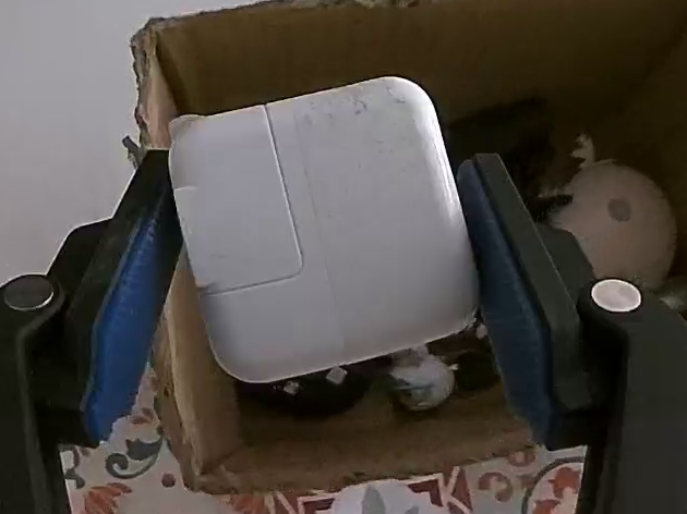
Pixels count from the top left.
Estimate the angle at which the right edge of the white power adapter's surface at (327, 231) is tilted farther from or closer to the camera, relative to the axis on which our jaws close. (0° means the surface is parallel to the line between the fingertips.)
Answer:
0 degrees.
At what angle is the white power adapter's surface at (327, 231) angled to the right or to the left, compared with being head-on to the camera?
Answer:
To the right by 2 degrees.
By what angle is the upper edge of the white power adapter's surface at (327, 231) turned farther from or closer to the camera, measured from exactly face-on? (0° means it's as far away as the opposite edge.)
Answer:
0 degrees.
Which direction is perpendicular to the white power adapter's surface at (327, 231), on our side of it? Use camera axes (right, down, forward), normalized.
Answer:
x=0.05, y=0.04, z=-1.00
